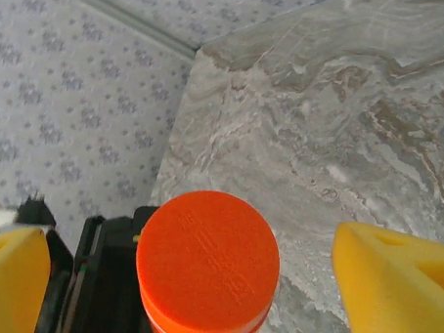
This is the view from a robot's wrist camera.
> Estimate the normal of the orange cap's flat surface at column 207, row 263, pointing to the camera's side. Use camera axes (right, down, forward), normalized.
[0.05, -0.43, -0.90]
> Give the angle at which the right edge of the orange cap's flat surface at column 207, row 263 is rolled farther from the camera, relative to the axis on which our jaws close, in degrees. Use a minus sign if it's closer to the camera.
-1
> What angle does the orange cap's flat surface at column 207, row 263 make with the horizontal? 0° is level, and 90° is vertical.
53 degrees
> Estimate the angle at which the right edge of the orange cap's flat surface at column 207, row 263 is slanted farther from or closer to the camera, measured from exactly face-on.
1 degree farther
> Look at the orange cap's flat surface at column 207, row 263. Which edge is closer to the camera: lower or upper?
lower
